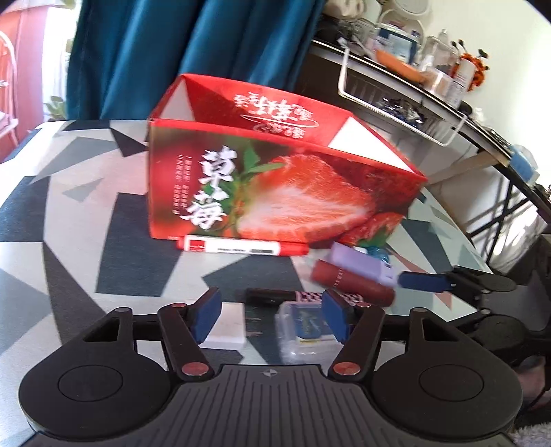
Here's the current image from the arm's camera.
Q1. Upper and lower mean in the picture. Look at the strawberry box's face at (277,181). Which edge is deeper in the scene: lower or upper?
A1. the lower edge

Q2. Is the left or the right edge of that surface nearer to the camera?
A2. the left edge

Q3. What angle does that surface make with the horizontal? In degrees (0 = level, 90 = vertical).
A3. 89°

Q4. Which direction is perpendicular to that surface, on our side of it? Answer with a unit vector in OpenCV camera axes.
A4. x=0.20, y=0.66, z=-0.72

